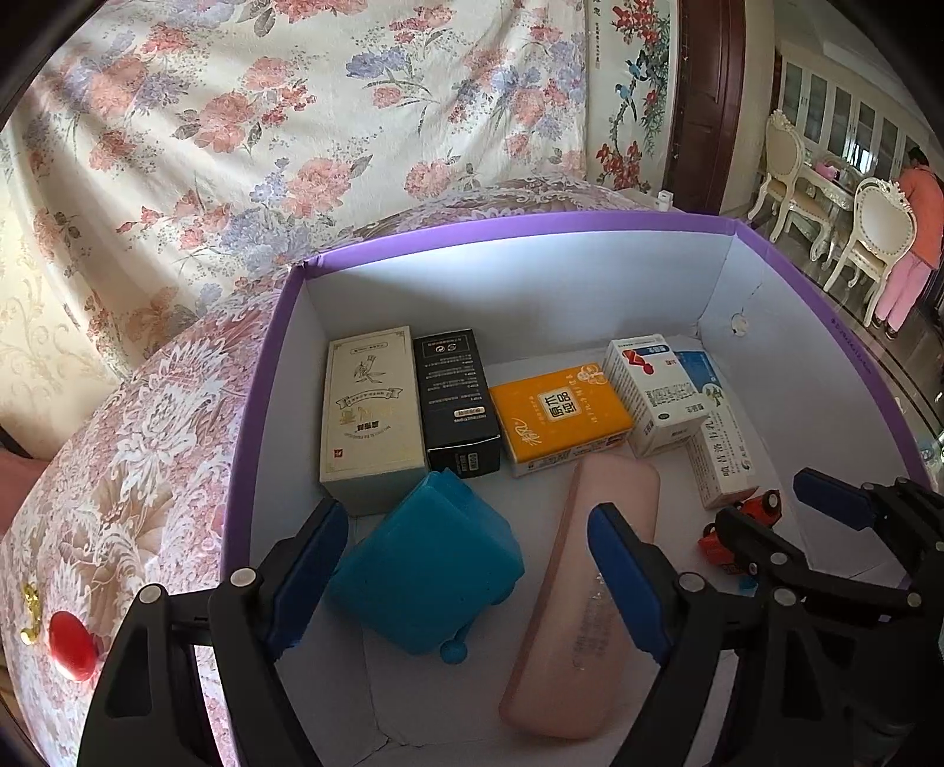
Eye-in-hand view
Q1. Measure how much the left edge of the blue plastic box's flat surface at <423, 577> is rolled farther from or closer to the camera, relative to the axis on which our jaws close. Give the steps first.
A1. Normal (right, down, forward): (0.06, -0.04, -1.00)
Line between the fingertips: (1.00, 0.01, 0.03)
Result: 2° closer.

